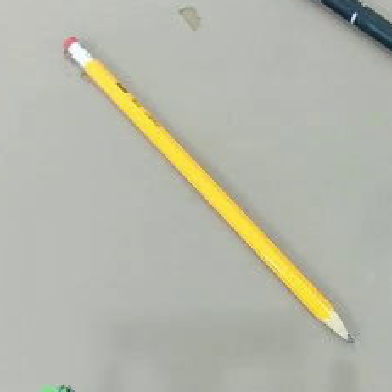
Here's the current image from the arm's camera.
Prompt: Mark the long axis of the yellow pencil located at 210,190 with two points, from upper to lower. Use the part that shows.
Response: 68,40 and 351,340

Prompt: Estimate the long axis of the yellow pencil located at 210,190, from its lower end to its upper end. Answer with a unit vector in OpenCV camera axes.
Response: [-0.66, -0.71, 0.25]

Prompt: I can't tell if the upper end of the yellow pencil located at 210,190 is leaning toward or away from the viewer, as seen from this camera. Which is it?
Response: Away from the viewer

